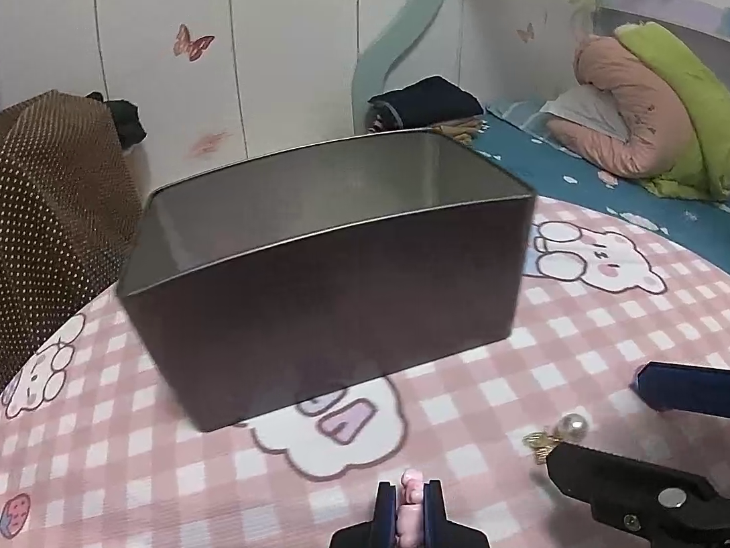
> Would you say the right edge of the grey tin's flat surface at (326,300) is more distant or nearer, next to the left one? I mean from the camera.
more distant
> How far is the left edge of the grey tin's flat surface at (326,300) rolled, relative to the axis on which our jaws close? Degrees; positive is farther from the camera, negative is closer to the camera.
-22
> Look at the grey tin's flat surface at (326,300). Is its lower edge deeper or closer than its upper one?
deeper
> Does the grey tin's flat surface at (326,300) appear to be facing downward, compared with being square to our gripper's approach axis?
yep
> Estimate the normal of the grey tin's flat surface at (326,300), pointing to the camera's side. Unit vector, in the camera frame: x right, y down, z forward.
[0.30, 0.53, -0.79]
